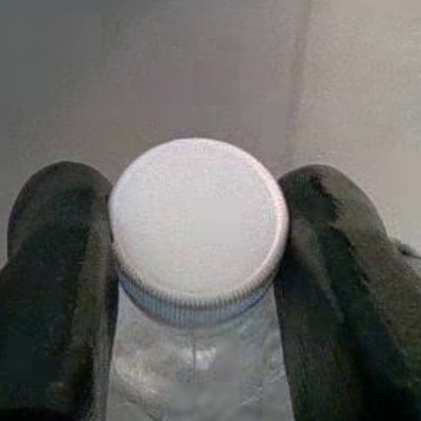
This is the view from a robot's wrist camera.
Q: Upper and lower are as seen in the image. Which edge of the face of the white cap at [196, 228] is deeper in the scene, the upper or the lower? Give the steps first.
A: Normal (right, down, forward): x=0.12, y=-0.28, z=-0.95
Result: the upper edge
